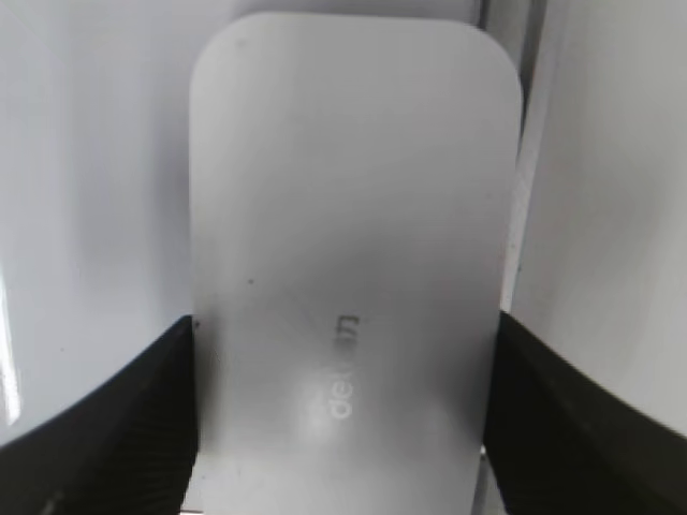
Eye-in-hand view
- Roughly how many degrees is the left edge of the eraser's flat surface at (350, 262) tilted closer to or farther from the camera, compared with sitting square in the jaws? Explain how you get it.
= Normal (right, down, forward): (0.02, 0.21, -0.98)
Line between the fingertips: (1.00, -0.01, 0.02)
Result: 0°
